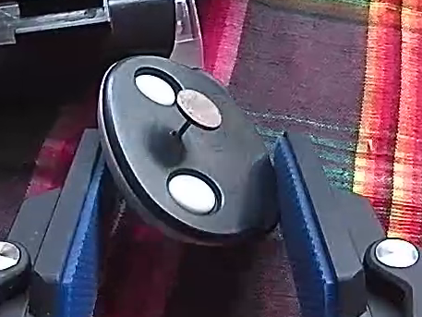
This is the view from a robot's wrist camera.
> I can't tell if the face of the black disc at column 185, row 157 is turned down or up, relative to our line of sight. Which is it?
Up.
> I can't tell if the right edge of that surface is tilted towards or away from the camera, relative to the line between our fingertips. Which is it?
Away.
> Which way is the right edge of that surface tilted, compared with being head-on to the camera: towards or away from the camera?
Away.
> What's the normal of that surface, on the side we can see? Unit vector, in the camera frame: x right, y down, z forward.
[0.47, -0.56, -0.68]
